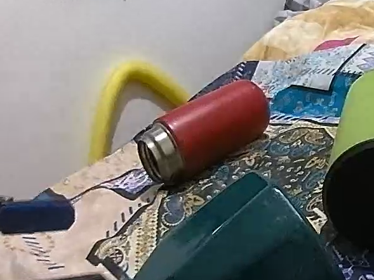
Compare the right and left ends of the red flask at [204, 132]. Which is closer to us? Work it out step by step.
Ends: left [144, 170]; right [267, 98]
Axis, right to left (right, down, forward): [-0.81, 0.43, -0.40]
Result: The left end
